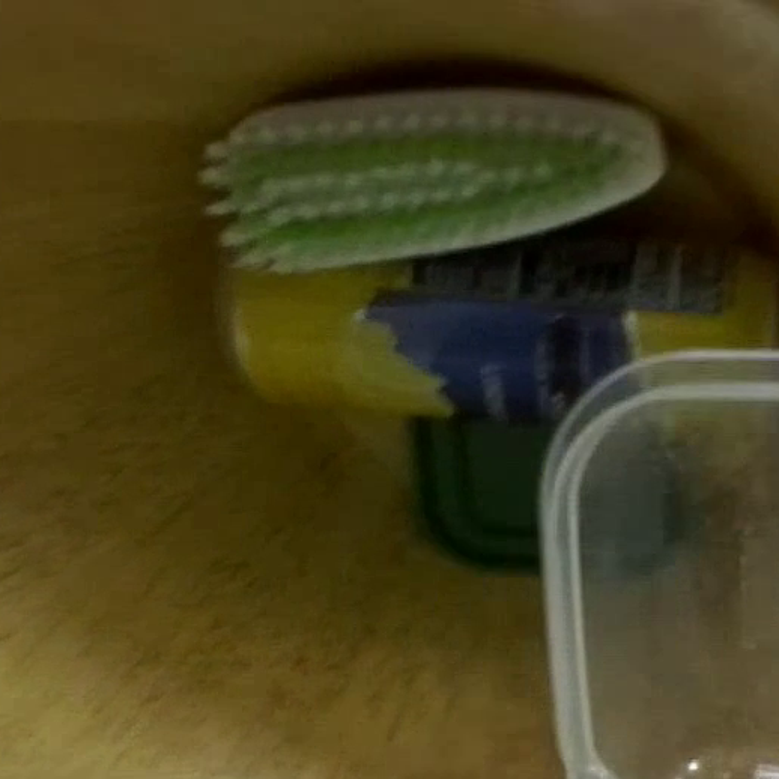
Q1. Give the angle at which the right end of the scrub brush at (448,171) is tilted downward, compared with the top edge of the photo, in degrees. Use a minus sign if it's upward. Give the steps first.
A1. Ends: right (662,149); left (206,197)
Result: -6

